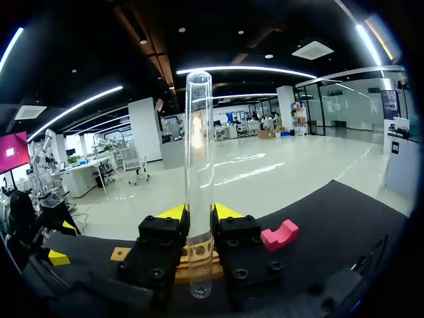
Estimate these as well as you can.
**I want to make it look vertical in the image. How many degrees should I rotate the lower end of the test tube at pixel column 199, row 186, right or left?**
0 degrees.

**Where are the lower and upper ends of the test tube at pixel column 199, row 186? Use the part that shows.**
column 201, row 297 and column 199, row 71

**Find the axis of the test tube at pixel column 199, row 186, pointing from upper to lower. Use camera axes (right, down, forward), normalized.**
x=0.01, y=1.00, z=-0.08

